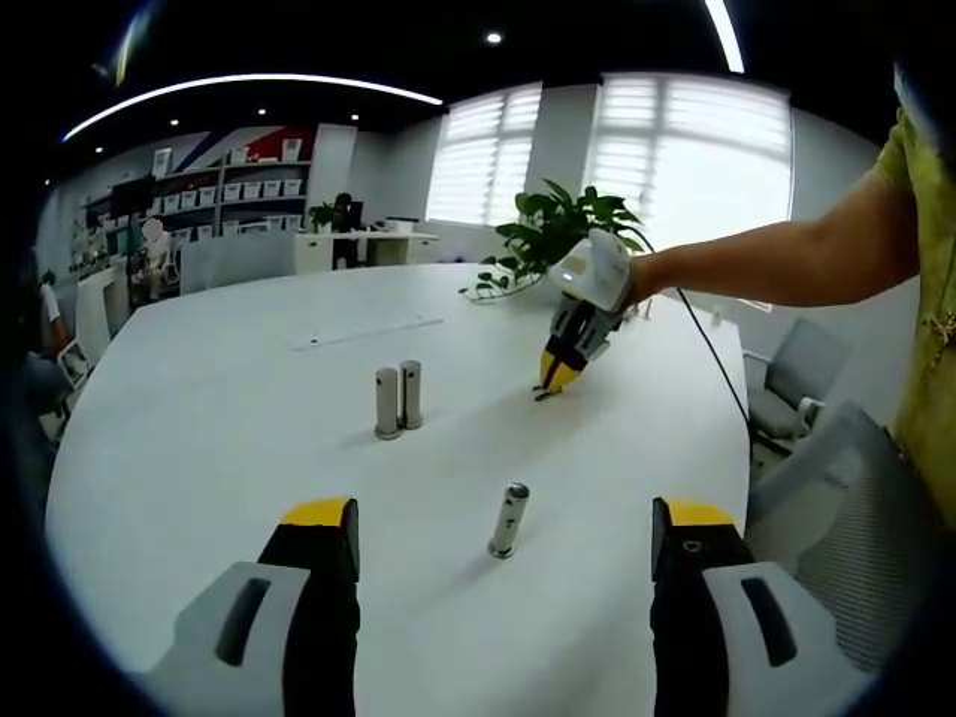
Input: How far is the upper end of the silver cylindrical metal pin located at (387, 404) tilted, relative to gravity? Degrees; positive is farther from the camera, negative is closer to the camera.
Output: 1
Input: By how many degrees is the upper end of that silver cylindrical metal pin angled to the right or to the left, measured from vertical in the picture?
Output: 0°
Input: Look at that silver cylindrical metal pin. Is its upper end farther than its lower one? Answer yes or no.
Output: no
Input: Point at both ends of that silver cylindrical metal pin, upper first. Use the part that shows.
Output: (388, 368) and (387, 439)
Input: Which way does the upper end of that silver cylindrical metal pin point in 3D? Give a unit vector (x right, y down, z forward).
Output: (0.15, -0.91, -0.39)
